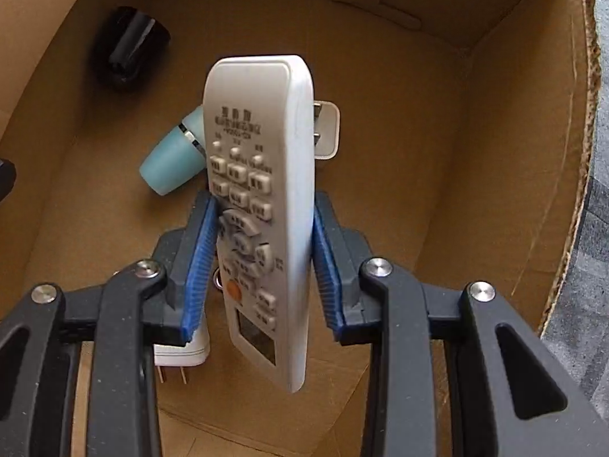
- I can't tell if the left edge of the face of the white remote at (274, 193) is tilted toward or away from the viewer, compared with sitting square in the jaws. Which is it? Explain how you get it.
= Normal (right, down, forward): x=-0.66, y=0.34, z=-0.67
Line between the fingertips: x=0.99, y=-0.02, z=0.12
Result: away
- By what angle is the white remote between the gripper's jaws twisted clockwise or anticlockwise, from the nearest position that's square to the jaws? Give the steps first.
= Ends: upper (254, 56); lower (272, 393)
Axis, lower to upper (right, down, forward): x=-0.01, y=-0.90, z=-0.44
Fingers: x=-0.11, y=-0.56, z=0.82
Result: anticlockwise by 3°
